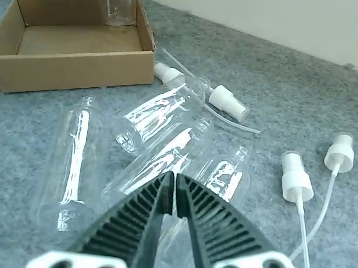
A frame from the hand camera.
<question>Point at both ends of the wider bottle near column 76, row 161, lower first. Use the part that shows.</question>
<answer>column 58, row 232 and column 92, row 97</answer>
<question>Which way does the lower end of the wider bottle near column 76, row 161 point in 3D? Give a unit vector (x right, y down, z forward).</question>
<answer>[0.05, 0.75, -0.66]</answer>
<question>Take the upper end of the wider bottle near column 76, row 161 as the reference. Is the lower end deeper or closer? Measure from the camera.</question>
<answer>Closer.</answer>
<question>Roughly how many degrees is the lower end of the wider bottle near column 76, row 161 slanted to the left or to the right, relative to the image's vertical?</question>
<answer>Left by 14°.</answer>
